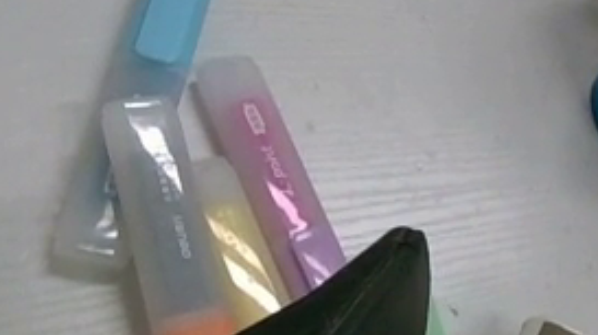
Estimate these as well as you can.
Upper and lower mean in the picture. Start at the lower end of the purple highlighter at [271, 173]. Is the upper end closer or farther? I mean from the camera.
Farther.

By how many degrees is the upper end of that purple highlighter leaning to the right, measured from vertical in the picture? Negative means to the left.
-25

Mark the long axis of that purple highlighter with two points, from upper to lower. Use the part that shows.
[217, 58] and [324, 284]

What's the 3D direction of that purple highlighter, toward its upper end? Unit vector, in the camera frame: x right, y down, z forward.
x=-0.40, y=-0.86, z=0.32

